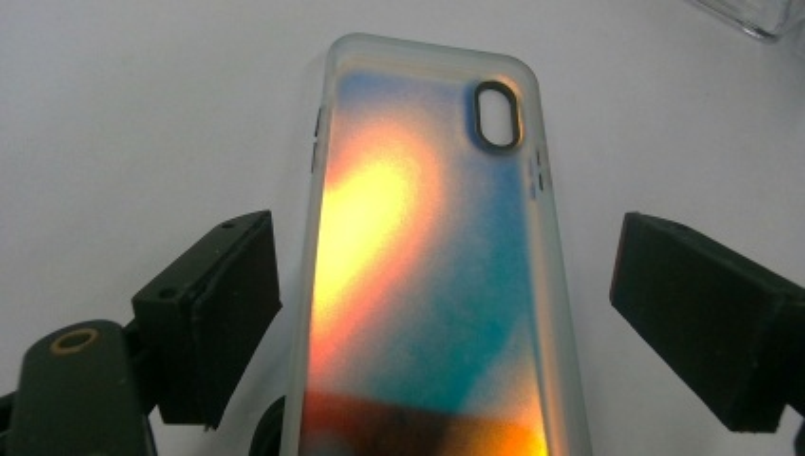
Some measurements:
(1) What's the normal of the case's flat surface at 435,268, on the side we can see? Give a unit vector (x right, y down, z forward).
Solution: [0.13, -0.35, -0.93]
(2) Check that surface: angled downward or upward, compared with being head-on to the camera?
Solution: up
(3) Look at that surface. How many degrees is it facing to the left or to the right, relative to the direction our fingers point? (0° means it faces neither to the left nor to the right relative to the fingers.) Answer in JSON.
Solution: {"direction": "right", "degrees": 9}
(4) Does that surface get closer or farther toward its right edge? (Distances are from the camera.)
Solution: farther
